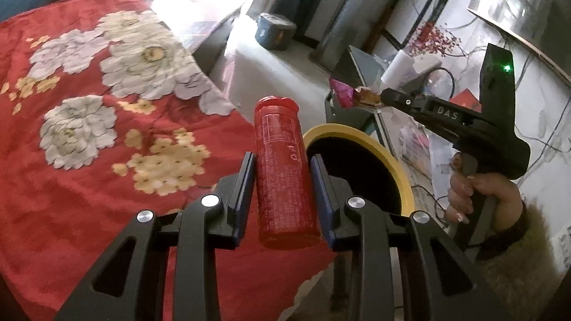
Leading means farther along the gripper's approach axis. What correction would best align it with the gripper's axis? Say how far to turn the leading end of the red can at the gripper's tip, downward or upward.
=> turn it 30° down
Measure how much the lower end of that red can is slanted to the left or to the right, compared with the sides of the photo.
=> 6° right
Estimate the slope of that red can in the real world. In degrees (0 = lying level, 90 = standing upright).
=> 2°
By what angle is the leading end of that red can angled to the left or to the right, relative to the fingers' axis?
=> 6° left
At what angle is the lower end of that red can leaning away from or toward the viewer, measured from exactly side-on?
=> 31° toward
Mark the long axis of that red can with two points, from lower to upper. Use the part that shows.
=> column 291, row 250 and column 274, row 95
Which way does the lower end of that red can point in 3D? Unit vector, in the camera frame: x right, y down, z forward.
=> (0.10, 0.86, -0.51)
